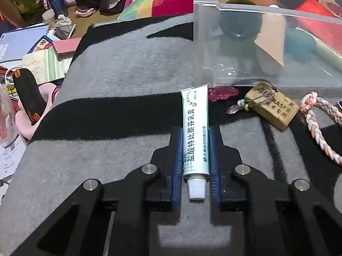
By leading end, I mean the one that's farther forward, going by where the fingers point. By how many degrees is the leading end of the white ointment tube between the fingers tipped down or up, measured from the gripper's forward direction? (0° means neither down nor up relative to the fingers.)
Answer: Up by 36 degrees.
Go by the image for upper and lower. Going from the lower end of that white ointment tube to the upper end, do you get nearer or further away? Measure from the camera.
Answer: Further away.
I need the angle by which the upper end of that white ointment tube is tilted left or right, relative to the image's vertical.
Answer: Left by 2 degrees.
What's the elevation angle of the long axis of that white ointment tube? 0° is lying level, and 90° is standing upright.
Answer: 6 degrees.
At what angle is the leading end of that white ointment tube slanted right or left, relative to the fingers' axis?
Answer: Left by 2 degrees.
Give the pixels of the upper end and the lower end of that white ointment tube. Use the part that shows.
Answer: (194, 84) and (197, 202)
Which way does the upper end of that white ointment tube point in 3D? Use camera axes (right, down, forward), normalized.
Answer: x=0.04, y=-0.90, z=0.43
